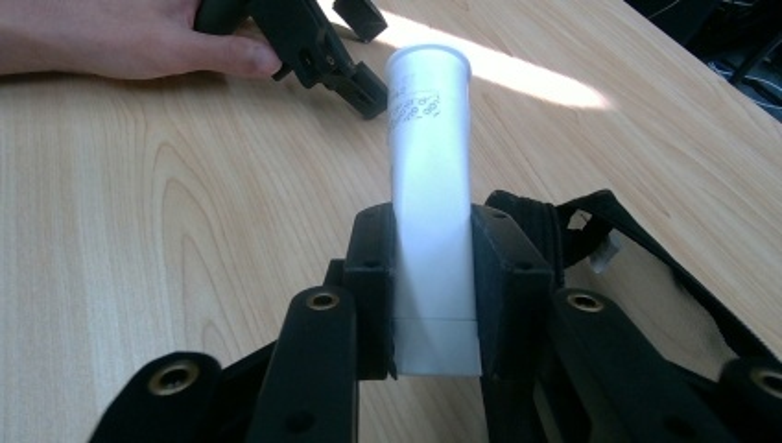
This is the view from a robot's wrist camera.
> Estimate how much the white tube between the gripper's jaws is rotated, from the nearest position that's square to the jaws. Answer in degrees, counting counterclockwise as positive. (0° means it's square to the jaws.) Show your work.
Ends: upper (425, 45); lower (435, 373)
Axis, lower to upper (right, down, forward): [0.00, -0.95, 0.32]
Fingers: [-0.01, -0.31, 0.95]
Result: 0
